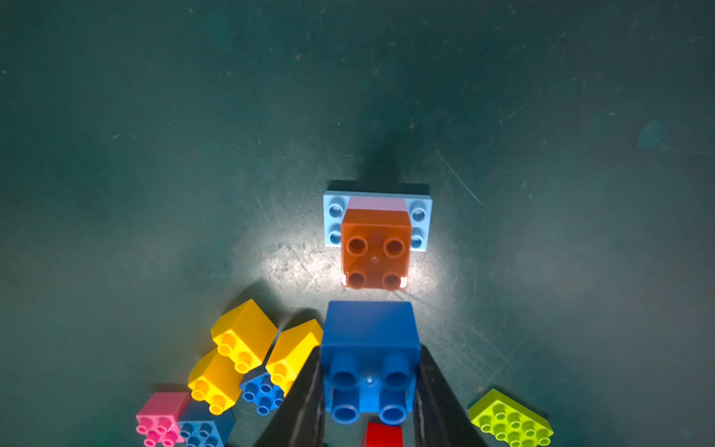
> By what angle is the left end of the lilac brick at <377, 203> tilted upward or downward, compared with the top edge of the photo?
3° upward
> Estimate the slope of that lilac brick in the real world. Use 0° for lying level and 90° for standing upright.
5°
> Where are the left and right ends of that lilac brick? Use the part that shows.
<347, 202> and <408, 205>
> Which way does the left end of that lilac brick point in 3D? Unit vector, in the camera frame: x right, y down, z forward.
[-1.00, -0.05, -0.06]
